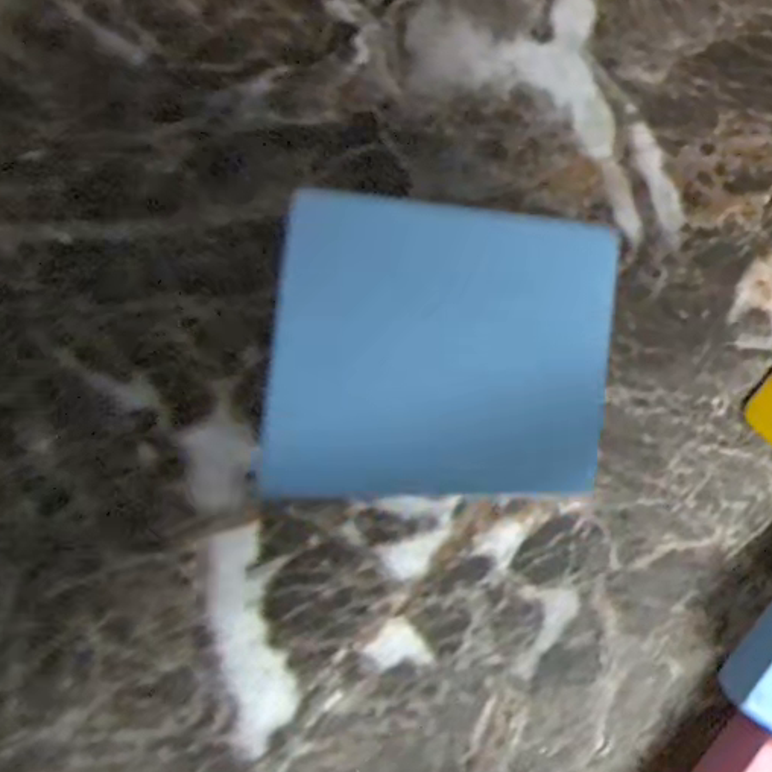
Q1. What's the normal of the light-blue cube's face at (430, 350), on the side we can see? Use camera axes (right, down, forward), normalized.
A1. (-0.03, 0.07, -1.00)

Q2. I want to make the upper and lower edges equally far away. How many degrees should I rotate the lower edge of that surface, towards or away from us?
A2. turn it towards us by 3 degrees

